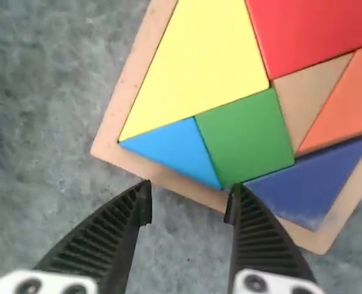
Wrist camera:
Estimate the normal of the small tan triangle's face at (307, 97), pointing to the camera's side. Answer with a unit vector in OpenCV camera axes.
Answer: [0.05, 0.19, -0.98]
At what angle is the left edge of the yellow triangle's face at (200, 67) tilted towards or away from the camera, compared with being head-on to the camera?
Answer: Towards the camera by 5°
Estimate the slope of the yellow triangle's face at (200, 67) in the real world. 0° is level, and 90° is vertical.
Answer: 2°
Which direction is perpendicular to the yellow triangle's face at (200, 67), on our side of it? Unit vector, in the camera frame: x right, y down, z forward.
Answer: [0.02, 0.19, -0.98]
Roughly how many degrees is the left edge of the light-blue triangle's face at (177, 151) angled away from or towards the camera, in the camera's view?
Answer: Towards the camera by 1°
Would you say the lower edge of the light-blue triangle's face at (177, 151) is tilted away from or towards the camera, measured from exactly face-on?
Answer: Away from the camera
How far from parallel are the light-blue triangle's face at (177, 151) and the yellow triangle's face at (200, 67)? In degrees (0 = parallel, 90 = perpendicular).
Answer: 1°
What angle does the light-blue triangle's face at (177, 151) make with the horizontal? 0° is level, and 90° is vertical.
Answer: 1°
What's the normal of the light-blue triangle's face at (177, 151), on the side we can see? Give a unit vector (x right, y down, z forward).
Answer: [0.03, 0.19, -0.98]
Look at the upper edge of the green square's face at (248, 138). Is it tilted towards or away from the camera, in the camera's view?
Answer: Towards the camera
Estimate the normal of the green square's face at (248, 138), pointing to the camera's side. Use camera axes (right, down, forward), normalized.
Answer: [0.04, 0.20, -0.98]
